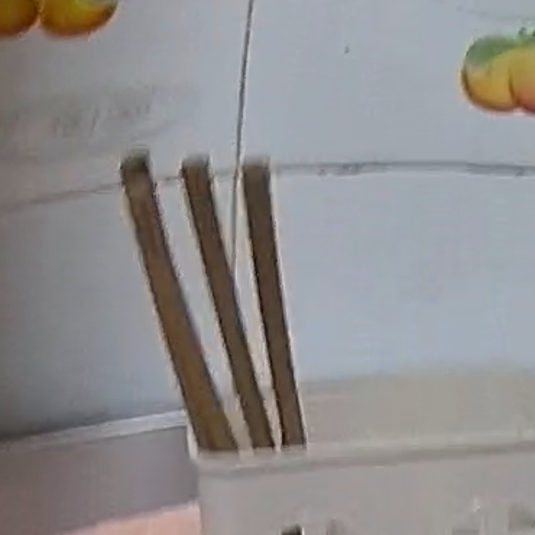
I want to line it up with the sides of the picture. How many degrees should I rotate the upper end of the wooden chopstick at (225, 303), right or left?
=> turn it 14° right
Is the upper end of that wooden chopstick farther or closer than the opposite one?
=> closer
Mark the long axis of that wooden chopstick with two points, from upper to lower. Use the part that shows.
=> (192, 157) and (265, 449)
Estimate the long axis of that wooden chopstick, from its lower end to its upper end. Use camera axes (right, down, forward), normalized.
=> (-0.20, -0.85, -0.49)
